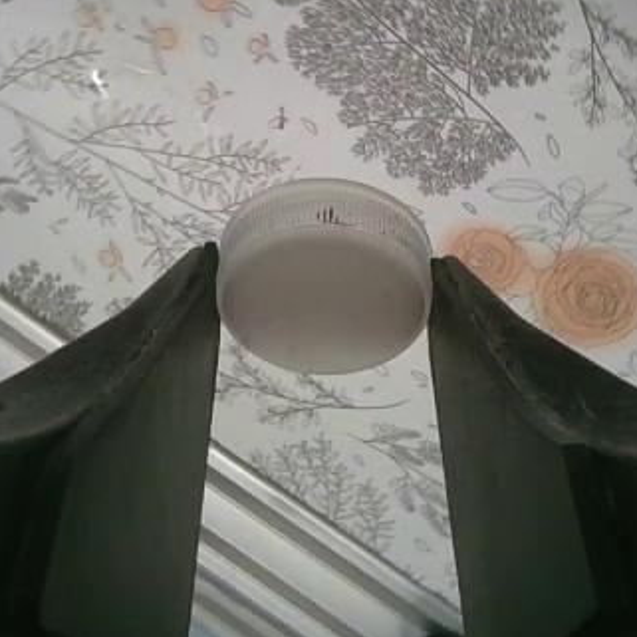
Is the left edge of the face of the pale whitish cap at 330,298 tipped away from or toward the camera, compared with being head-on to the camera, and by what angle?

1 degree toward the camera

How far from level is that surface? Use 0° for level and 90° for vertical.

21 degrees

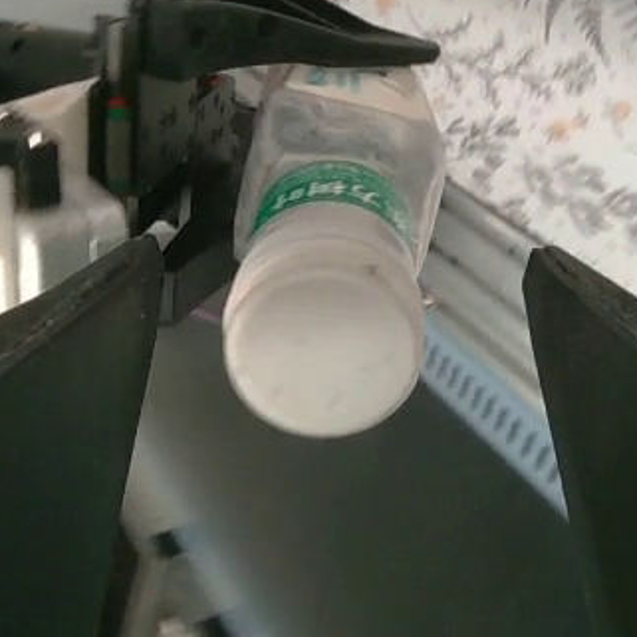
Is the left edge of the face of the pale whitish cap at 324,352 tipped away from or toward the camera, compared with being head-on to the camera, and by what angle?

3 degrees away from the camera

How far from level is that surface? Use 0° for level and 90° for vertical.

51 degrees

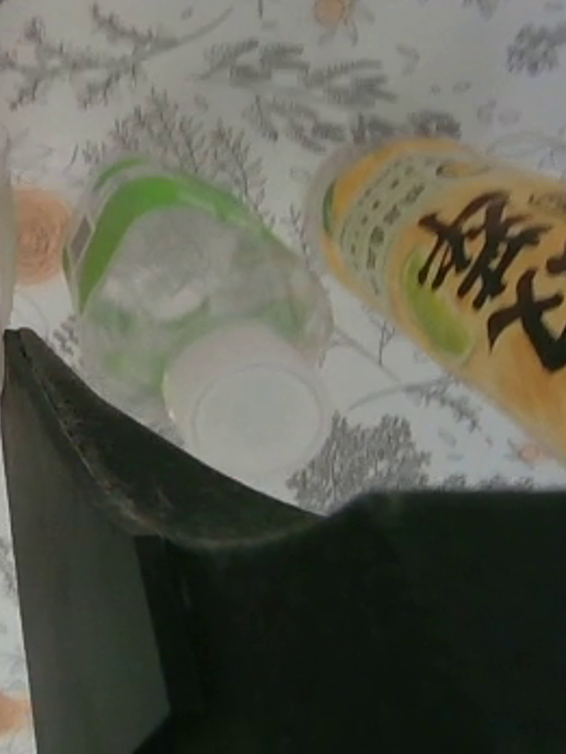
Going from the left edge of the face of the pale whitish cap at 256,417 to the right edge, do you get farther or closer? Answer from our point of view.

Farther

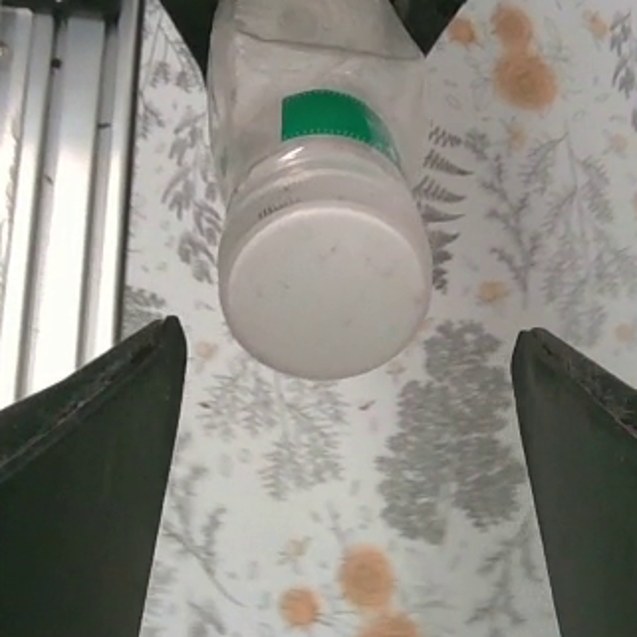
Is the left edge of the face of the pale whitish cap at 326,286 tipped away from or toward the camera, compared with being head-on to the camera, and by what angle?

5 degrees toward the camera

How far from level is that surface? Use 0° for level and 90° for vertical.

43 degrees

